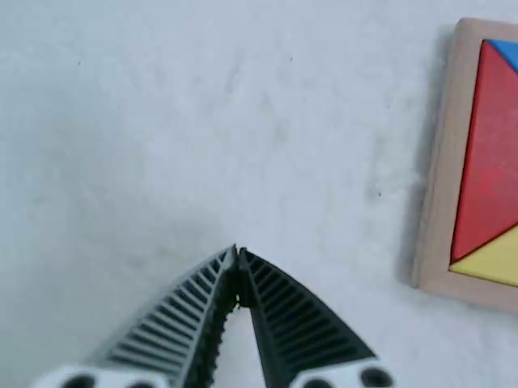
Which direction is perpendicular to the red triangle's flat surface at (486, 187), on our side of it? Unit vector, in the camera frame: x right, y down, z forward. (-0.12, -0.24, -0.96)
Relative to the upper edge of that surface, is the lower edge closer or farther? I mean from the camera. Closer
